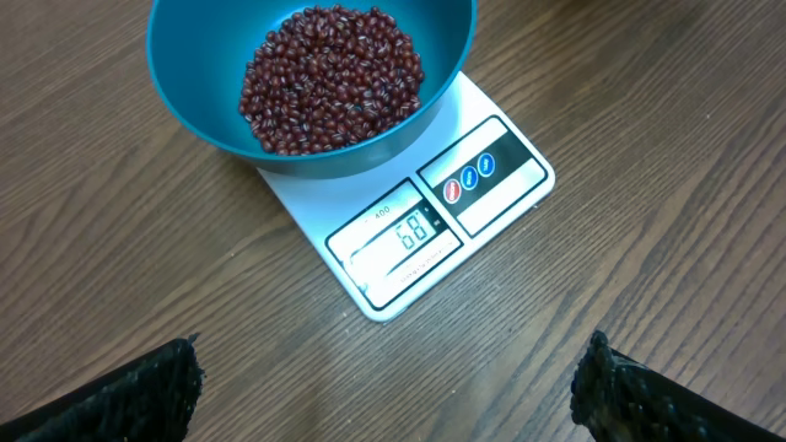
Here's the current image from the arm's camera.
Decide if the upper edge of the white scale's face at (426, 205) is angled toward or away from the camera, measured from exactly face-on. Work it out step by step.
Normal (right, down, forward): (0.00, -0.23, -0.97)
Result: away from the camera

